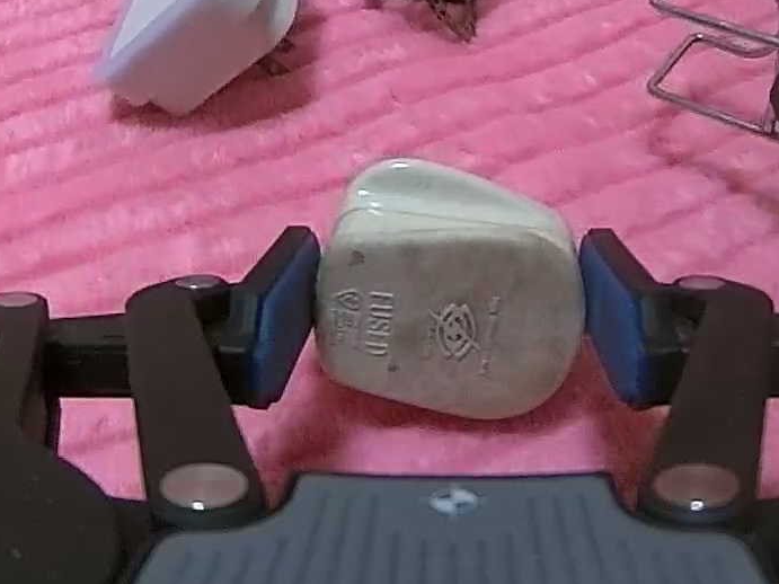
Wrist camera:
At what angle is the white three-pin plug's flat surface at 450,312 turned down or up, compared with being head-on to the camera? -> 29° down.
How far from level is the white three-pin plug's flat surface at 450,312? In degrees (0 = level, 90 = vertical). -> 61°.
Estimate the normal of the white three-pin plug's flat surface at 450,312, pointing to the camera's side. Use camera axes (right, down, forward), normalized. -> [-0.12, 0.47, -0.88]
